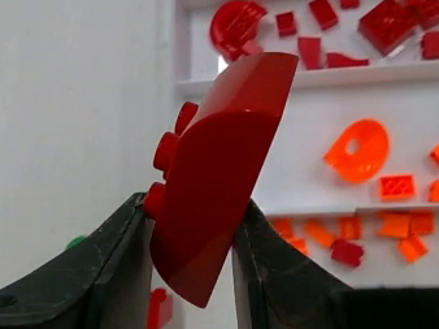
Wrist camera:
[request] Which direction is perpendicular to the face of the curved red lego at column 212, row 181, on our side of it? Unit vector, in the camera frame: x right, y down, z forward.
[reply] (-0.15, 0.54, -0.83)
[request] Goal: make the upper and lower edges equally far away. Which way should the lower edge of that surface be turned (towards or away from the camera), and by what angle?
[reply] turn it towards the camera by 35°
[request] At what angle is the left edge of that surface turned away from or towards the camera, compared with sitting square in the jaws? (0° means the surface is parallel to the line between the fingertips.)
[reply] away by 9°
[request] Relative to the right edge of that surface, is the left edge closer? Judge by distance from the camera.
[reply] no
